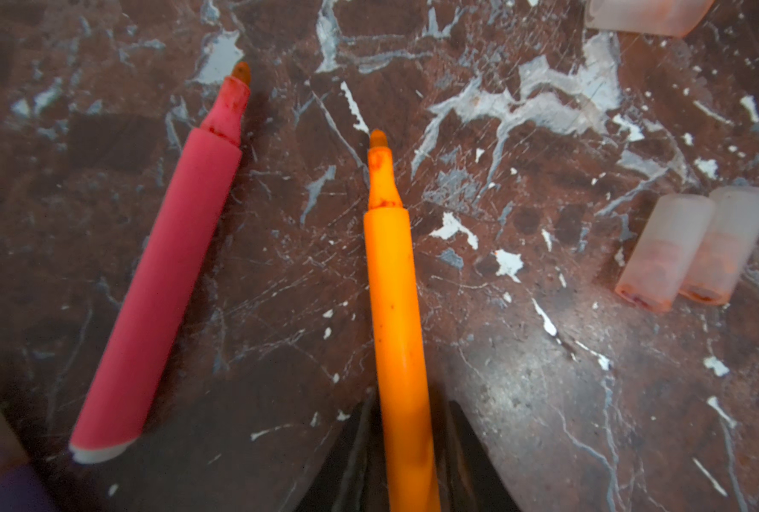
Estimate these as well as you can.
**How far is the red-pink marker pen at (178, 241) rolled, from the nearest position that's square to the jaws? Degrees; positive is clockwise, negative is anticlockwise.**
22

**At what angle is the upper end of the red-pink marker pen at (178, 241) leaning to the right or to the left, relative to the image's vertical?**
to the right by 21°

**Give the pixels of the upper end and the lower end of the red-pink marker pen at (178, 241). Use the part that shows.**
(246, 64) and (93, 463)

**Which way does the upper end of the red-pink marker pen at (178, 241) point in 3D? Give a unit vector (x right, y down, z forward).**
[0.33, -0.94, 0.04]

